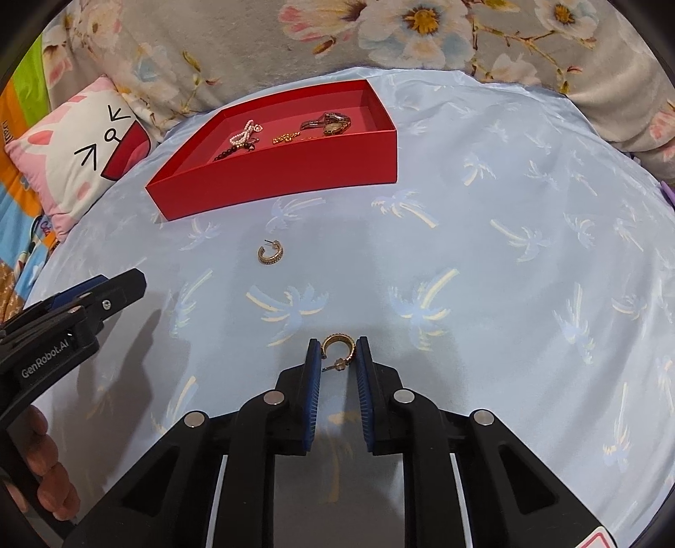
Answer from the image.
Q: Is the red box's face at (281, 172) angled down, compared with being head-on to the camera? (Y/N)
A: Y
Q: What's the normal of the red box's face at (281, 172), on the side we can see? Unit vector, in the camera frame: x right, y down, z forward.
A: x=0.00, y=0.80, z=-0.60
